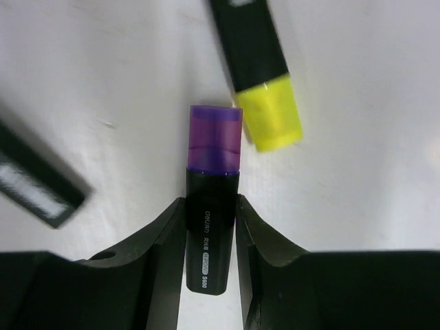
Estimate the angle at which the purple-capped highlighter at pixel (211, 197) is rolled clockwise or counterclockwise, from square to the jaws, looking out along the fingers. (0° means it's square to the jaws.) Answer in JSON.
{"direction": "clockwise", "degrees": 5}
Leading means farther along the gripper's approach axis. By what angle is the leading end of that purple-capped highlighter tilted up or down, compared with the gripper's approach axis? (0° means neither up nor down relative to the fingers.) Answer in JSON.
{"direction": "up", "degrees": 53}
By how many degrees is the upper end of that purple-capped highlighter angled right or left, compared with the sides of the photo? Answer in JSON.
{"direction": "right", "degrees": 3}
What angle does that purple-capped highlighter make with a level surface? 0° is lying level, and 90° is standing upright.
3 deg
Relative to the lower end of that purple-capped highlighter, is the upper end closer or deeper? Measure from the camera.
Closer
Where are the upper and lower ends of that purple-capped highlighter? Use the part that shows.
(216, 106) and (206, 294)
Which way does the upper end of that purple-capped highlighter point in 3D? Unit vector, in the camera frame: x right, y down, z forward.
[0.06, -0.97, -0.22]
